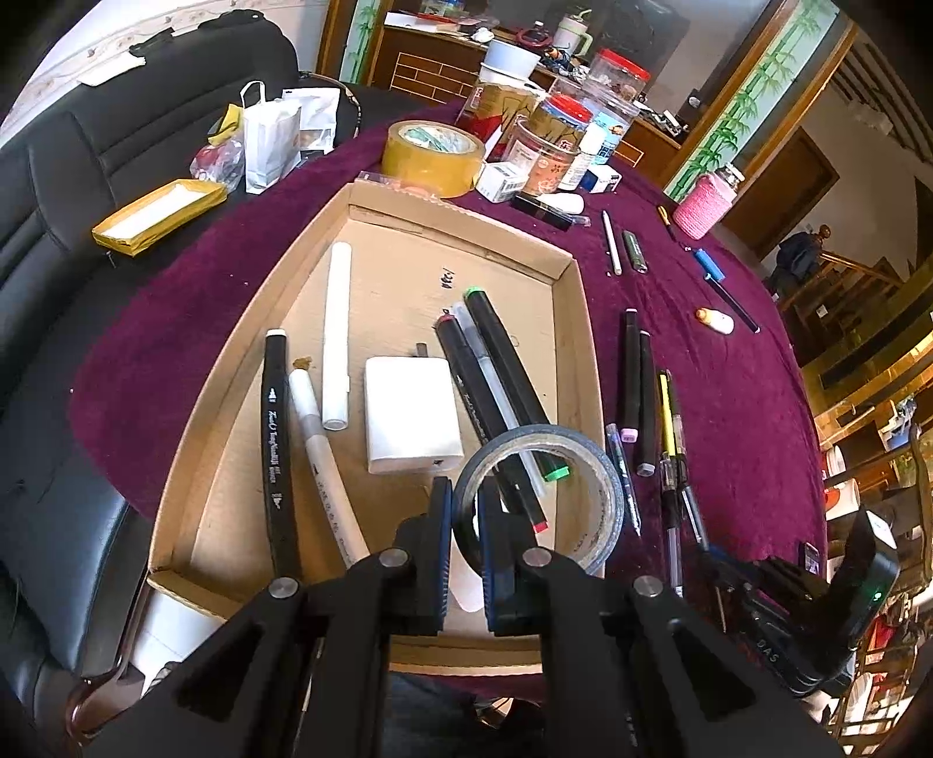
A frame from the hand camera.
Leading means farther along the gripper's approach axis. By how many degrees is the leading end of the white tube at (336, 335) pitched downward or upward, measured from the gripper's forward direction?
48 degrees upward
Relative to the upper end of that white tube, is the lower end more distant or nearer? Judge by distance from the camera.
nearer
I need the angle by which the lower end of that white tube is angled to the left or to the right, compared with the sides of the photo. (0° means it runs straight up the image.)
2 degrees to the left
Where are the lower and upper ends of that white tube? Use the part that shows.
(335, 430) and (342, 241)
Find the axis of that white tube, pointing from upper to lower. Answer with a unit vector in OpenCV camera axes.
(0.17, 0.87, -0.46)
